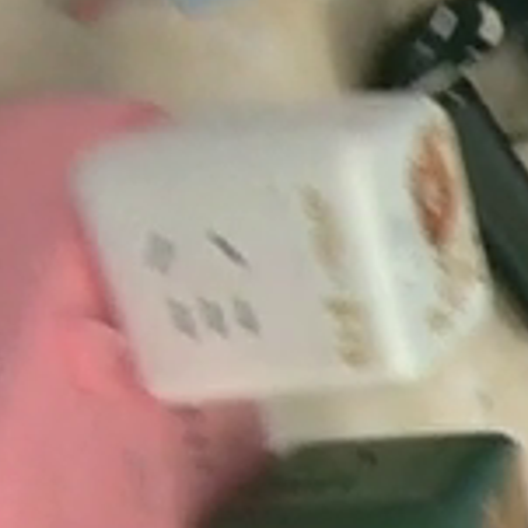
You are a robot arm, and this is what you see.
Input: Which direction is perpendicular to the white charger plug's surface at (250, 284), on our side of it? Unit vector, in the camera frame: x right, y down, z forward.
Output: x=-0.42, y=0.28, z=-0.86
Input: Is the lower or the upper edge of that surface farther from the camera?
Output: Lower
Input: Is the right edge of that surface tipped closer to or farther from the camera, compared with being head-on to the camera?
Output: Closer
